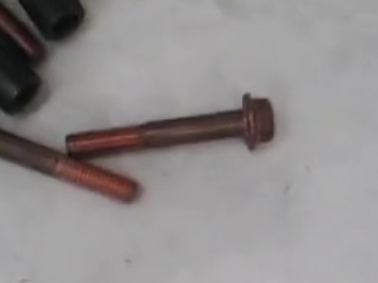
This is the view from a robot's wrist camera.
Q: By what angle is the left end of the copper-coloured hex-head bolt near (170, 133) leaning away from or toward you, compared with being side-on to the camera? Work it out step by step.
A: Ends: left (66, 147); right (274, 119)
Axis, right to left (right, down, forward): x=-0.99, y=0.12, z=-0.03
Result: 0 degrees
